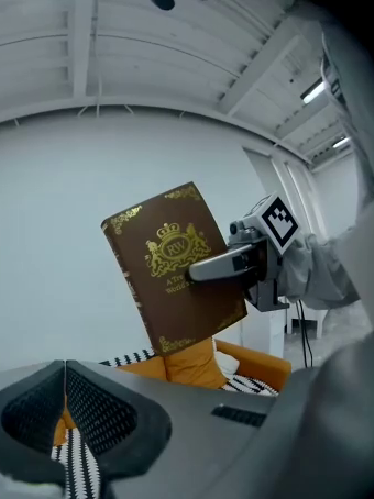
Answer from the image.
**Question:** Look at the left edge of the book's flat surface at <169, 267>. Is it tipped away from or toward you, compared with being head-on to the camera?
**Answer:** Toward

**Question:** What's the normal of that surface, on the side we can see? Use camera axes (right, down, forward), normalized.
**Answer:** [0.43, -0.11, -0.90]

